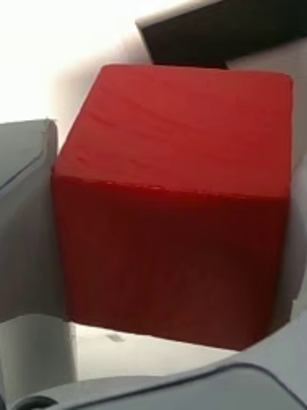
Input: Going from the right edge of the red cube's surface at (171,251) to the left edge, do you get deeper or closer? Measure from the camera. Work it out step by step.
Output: Normal (right, down, forward): [-0.15, 0.57, -0.81]
Result: Deeper.
